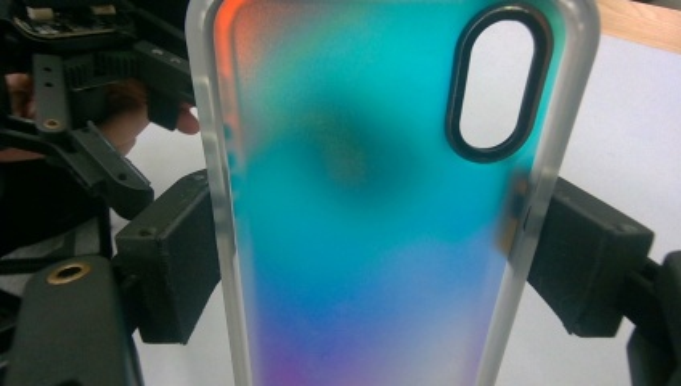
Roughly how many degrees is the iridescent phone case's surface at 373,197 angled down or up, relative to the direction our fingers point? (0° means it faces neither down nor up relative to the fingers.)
Down by 5°
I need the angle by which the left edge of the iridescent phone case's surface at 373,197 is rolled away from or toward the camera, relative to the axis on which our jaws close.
Away from the camera by 1°
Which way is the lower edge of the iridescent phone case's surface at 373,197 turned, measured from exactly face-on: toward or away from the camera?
Away from the camera
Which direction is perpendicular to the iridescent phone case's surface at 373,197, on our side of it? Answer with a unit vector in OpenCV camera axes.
(-0.01, 0.39, -0.92)
